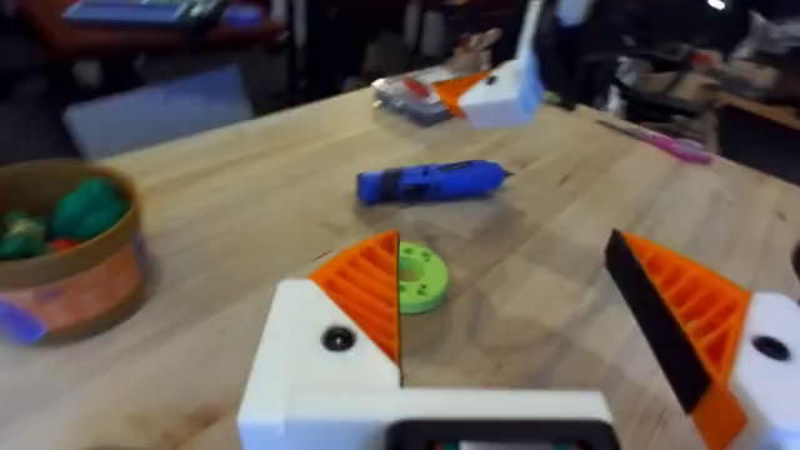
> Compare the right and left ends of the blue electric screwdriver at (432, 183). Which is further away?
The right end.
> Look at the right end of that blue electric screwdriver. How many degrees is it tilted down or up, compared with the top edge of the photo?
Up by 5°.
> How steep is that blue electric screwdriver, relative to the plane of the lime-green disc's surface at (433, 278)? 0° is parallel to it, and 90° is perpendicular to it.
3°.
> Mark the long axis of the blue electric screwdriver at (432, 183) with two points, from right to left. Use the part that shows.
(510, 176) and (357, 189)
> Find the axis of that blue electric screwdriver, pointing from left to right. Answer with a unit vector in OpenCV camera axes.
(0.96, -0.10, 0.25)
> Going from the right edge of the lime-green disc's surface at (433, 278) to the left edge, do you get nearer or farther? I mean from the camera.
Nearer.
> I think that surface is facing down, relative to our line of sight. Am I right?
Nope.
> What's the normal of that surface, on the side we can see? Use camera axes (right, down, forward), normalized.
(0.13, -0.78, -0.61)
